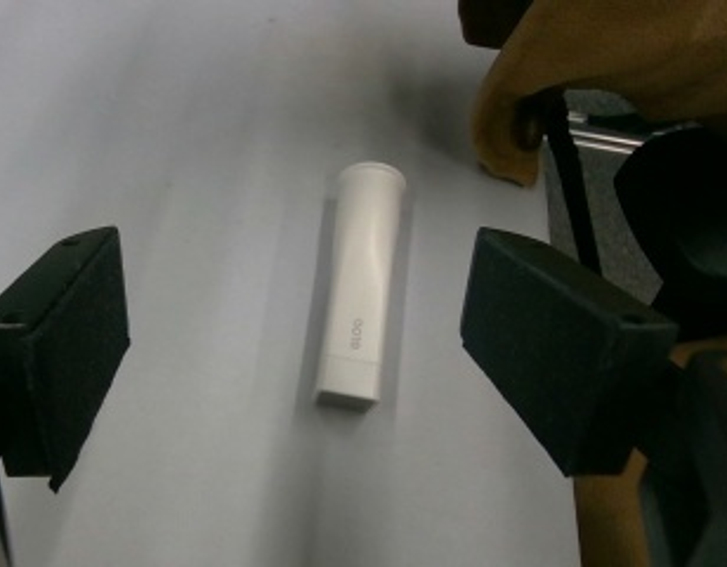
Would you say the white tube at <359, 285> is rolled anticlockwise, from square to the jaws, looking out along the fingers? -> no
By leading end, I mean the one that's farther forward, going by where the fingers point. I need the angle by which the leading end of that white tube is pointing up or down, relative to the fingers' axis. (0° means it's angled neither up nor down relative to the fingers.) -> 47° up
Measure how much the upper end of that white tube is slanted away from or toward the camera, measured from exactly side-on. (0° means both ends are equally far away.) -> 28° away
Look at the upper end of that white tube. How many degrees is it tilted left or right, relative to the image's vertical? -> 6° right
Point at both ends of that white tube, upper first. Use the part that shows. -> <372, 163> and <346, 406>
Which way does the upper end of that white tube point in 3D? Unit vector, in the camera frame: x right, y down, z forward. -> [0.09, -0.89, 0.45]
